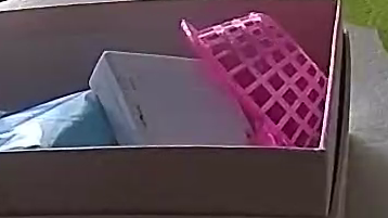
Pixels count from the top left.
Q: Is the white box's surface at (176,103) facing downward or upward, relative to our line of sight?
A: upward
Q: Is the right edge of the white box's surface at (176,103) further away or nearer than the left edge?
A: further away
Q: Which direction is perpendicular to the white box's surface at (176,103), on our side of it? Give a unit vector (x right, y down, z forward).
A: [0.37, -0.60, -0.71]
